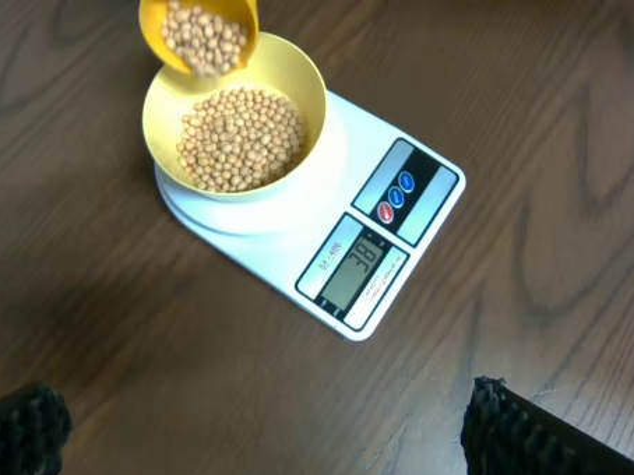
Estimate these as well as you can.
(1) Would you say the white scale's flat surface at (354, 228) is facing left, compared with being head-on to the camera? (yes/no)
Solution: no
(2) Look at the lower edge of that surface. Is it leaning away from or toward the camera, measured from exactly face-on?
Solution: toward
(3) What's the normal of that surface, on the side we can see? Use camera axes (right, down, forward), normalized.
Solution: (0.10, -0.28, -0.95)
